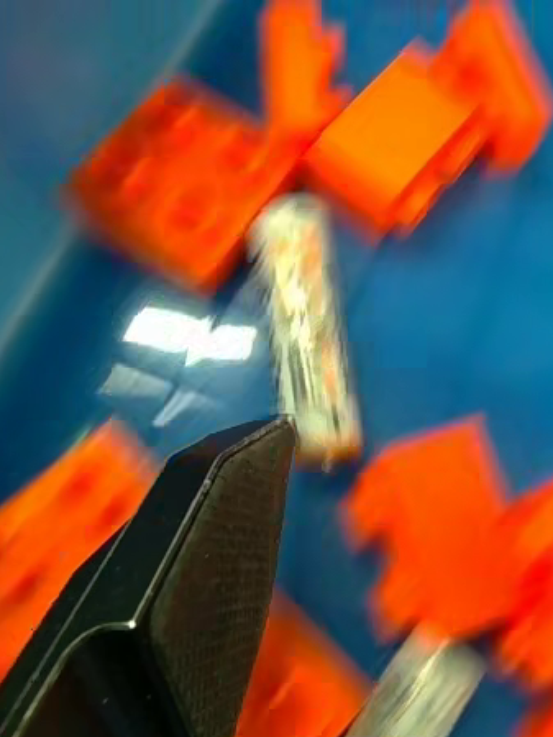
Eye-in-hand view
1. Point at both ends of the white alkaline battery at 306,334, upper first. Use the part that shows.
279,197 and 332,466
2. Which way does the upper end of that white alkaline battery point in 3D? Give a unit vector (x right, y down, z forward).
(-0.17, -0.94, 0.30)
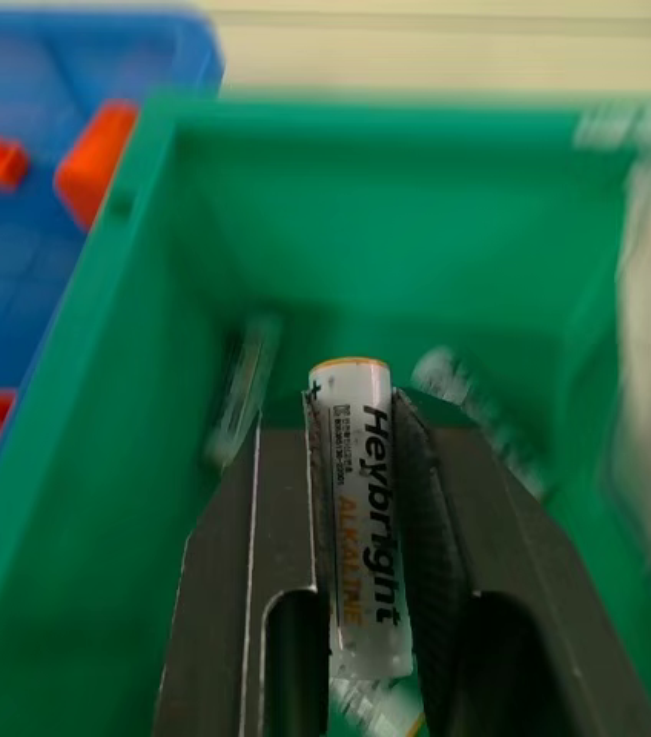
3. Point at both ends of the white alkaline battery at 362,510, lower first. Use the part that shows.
376,679 and 348,358
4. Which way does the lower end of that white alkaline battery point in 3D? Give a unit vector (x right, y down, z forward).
(0.07, 0.95, -0.31)
